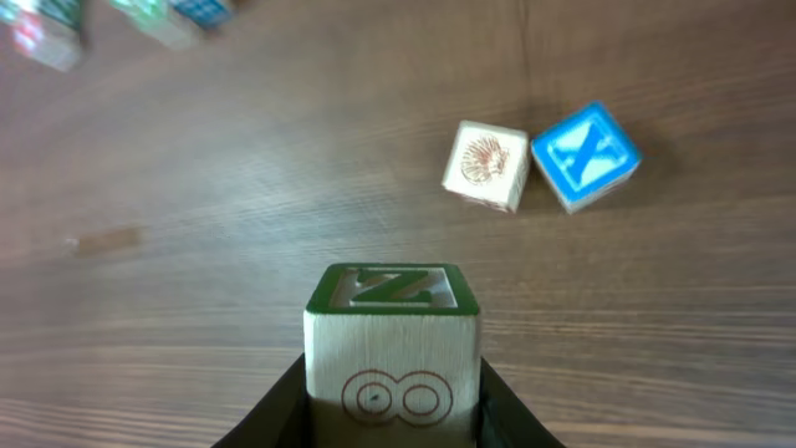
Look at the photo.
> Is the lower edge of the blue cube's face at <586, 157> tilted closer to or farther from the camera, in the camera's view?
closer to the camera
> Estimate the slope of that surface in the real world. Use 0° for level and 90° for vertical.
0 degrees
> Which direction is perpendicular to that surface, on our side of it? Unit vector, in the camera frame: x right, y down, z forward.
[-0.39, -0.09, -0.92]
